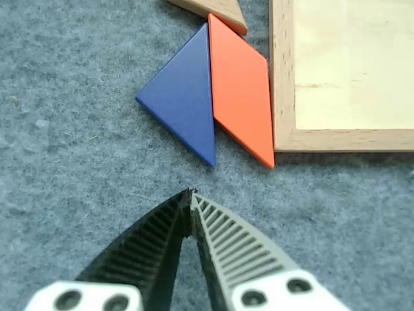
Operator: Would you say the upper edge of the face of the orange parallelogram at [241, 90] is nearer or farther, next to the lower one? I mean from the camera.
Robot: farther
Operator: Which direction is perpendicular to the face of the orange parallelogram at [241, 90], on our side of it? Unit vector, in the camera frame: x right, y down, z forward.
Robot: x=0.03, y=-0.09, z=-1.00
